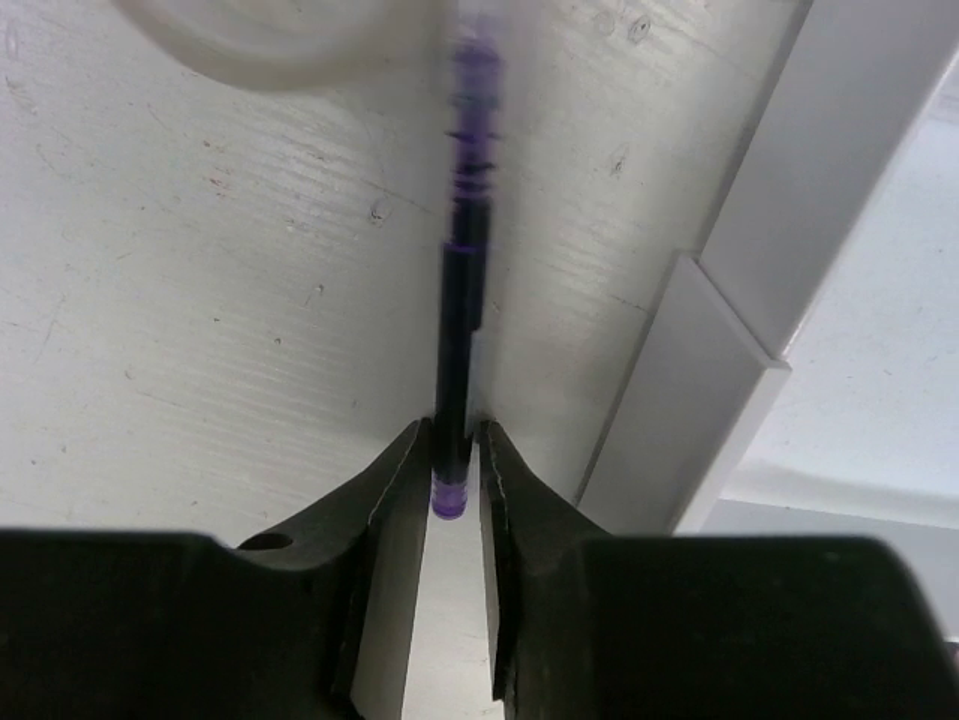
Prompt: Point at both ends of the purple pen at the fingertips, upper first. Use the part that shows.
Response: (486, 17) and (442, 518)

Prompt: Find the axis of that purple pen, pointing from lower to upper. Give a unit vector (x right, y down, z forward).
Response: [0.10, -0.84, -0.53]

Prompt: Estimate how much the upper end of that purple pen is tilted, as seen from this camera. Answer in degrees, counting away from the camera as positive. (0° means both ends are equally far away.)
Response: -29

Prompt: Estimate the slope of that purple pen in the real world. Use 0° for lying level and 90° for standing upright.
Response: 1°

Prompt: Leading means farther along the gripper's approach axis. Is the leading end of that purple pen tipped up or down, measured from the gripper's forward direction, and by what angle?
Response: 72° up

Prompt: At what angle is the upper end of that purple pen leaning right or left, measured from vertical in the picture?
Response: 5° right

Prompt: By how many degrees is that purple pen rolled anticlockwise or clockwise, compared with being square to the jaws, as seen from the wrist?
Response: 5° clockwise

